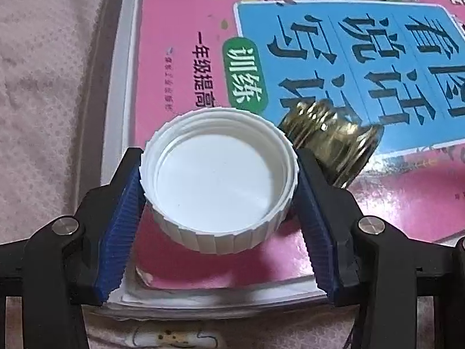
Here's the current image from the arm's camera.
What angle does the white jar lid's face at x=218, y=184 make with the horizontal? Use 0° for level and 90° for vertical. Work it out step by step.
Normal (right, down, forward): [0.01, -0.51, -0.86]
Up: [0.08, -0.36, -0.93]
Result: 10°

